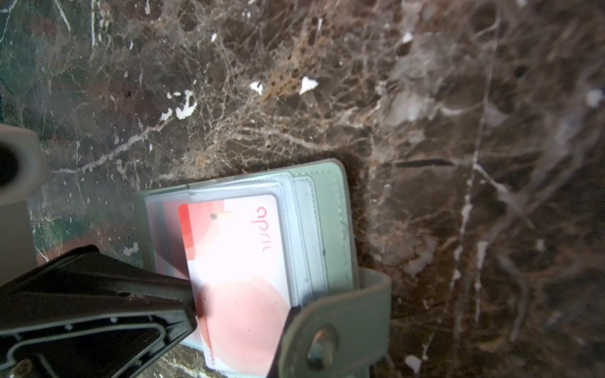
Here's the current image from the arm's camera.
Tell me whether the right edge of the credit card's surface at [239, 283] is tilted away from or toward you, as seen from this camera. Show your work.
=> Normal (right, down, forward): [-0.33, 0.12, -0.94]
Result: toward me
